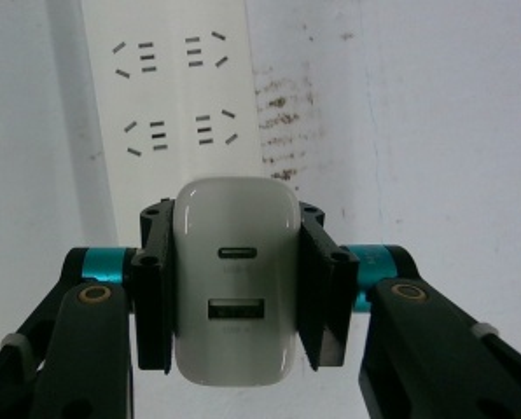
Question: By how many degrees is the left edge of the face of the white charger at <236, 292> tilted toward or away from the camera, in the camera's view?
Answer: toward the camera by 5 deg

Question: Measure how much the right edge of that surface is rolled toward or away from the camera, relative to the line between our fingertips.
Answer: toward the camera by 2 deg

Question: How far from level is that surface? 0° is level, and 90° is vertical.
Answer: 6 deg

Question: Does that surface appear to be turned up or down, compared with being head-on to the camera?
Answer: down

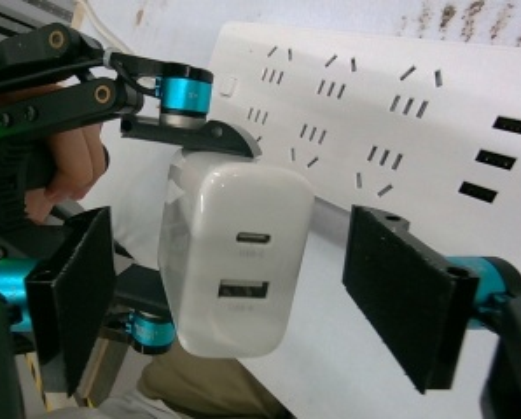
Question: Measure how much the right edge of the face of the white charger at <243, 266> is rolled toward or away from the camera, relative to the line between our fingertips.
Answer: away from the camera by 5 deg

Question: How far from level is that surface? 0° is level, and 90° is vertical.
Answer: 55 deg

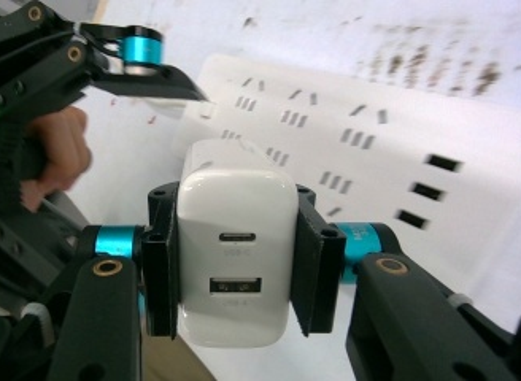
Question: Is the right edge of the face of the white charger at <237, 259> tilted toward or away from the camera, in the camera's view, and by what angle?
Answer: away from the camera by 6 deg

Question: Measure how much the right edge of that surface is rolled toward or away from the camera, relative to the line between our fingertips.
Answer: toward the camera by 2 deg

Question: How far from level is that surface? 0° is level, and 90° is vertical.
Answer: 50 deg

